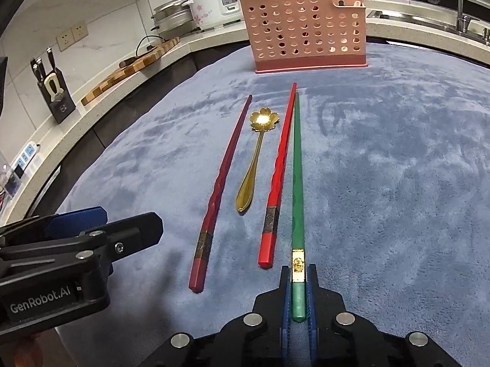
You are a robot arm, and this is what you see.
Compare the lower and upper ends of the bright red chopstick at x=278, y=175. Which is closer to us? Lower
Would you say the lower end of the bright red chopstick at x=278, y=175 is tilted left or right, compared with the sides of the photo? Left
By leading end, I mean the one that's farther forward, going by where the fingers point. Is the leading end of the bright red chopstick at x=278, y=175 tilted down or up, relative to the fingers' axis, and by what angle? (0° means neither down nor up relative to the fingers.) 39° up
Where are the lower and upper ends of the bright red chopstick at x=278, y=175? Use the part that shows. x=264, y=268 and x=295, y=83
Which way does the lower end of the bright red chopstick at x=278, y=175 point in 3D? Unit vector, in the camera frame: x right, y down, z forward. (-0.20, 0.72, -0.66)
